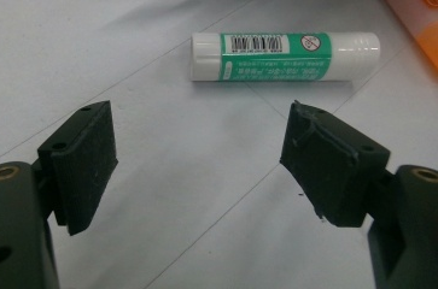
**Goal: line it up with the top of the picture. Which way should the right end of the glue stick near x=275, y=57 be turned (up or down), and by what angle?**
0°

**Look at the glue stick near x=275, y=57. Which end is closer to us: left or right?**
left

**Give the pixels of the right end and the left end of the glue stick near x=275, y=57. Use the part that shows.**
x=378, y=57 and x=191, y=57

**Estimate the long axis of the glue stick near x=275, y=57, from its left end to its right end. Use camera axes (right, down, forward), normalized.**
(0.99, -0.01, 0.16)

